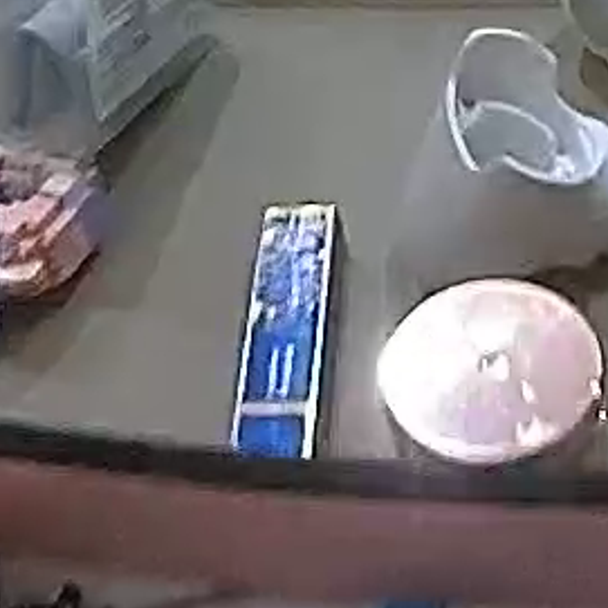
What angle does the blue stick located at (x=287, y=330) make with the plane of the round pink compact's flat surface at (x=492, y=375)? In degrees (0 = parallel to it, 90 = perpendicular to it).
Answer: 1°.
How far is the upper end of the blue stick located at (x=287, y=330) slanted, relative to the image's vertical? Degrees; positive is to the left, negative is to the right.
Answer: -9
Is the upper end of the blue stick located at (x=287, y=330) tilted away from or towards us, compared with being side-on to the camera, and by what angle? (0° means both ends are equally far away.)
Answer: Away from us by 35°.
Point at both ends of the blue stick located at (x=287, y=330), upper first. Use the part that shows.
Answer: (x=307, y=198) and (x=267, y=462)
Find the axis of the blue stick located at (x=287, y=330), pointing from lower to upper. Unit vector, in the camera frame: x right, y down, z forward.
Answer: [0.12, -0.81, 0.58]
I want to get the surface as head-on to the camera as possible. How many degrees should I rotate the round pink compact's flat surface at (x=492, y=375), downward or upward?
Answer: Turn it downward by 32°.
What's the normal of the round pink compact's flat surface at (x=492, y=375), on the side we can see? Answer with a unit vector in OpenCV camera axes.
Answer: [-0.19, -0.58, -0.79]
